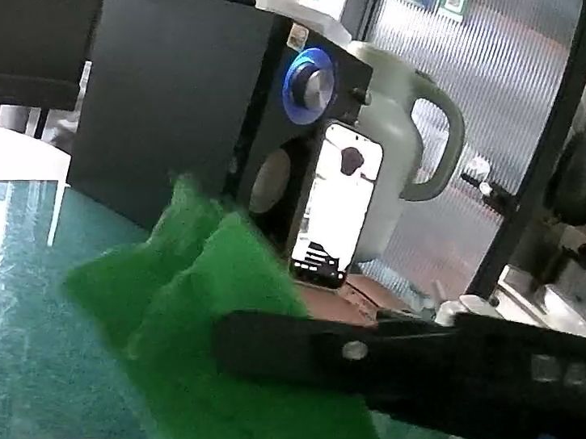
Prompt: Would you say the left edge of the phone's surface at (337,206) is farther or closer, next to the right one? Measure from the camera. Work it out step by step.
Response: Normal (right, down, forward): (0.56, 0.27, -0.78)
Result: Closer

